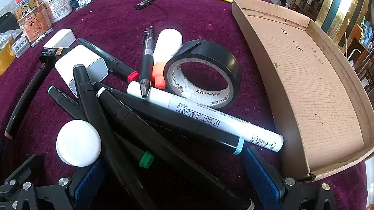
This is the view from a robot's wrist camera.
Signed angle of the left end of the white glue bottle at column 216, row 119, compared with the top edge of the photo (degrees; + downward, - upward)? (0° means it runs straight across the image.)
-22
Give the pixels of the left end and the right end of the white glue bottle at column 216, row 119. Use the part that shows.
column 148, row 92 and column 282, row 145
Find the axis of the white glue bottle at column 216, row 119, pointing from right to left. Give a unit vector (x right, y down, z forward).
(-0.92, -0.36, 0.16)
